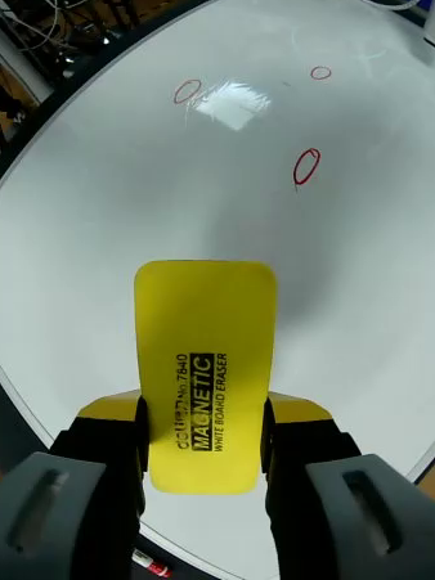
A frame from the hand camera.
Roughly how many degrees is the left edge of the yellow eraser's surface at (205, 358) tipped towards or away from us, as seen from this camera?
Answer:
towards us by 1 degree
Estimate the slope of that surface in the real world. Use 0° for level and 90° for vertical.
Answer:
12 degrees
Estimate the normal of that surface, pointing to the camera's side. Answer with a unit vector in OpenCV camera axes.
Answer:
(0.06, -0.02, -1.00)
